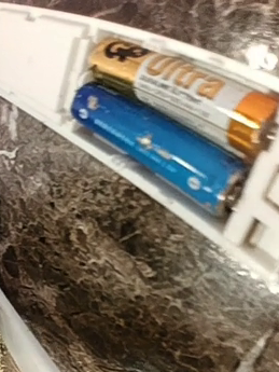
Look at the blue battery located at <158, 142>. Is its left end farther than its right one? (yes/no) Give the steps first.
Ends: left <75, 93>; right <238, 196>
Axis, right to left (right, down, forward): (-0.67, -0.51, 0.54)
Result: Yes.
